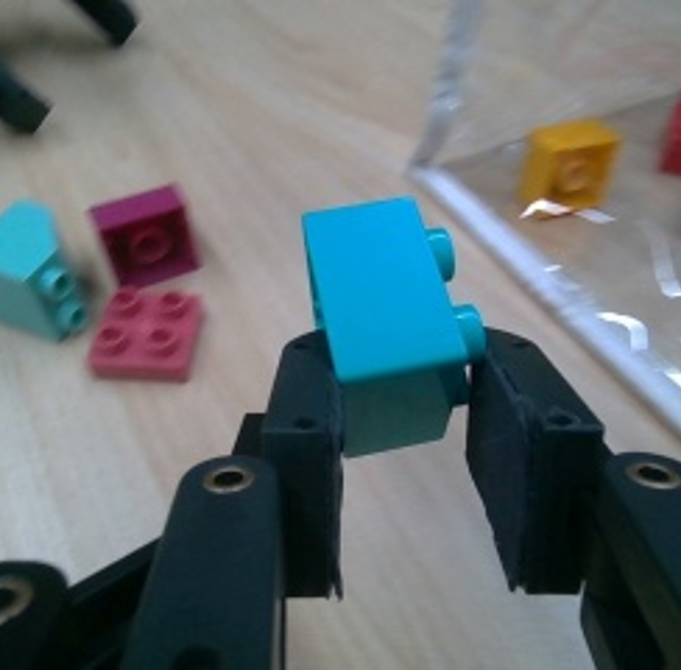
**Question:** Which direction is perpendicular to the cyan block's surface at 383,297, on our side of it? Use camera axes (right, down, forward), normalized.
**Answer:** [-0.07, -0.50, -0.86]

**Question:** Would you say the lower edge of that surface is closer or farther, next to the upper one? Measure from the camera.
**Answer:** closer

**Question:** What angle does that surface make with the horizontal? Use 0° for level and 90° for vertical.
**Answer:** 10°

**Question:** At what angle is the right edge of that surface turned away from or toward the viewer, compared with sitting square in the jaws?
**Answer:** 3° toward the viewer

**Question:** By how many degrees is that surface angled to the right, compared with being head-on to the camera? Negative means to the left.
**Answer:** 0

